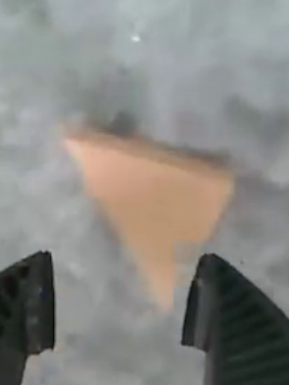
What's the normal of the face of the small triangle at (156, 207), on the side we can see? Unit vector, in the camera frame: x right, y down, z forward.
(-0.05, 0.54, -0.84)
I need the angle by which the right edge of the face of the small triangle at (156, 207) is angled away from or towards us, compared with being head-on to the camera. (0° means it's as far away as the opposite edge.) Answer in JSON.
{"direction": "towards", "degrees": 2}
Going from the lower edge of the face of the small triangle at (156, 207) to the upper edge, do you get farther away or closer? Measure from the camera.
closer
